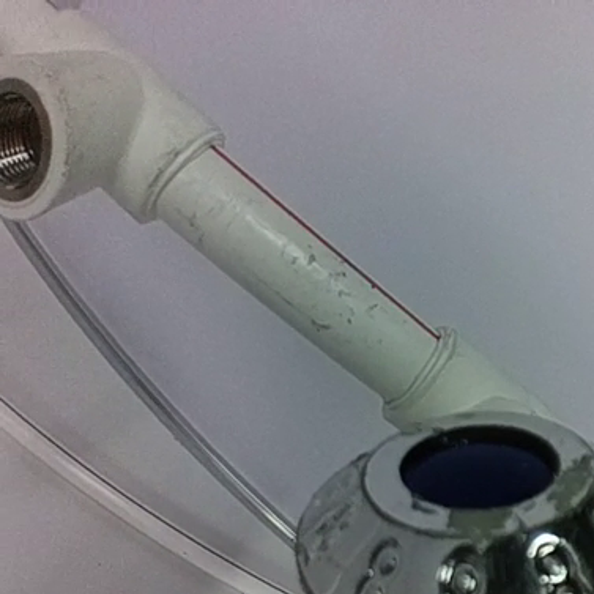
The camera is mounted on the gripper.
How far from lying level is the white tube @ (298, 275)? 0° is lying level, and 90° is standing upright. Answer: 2°.
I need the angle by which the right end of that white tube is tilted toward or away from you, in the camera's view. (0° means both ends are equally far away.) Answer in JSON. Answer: {"direction": "away", "degrees": 8}
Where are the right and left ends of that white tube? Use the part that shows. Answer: (419, 376) and (178, 173)
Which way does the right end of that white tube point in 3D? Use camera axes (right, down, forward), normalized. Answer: (0.77, 0.62, 0.15)
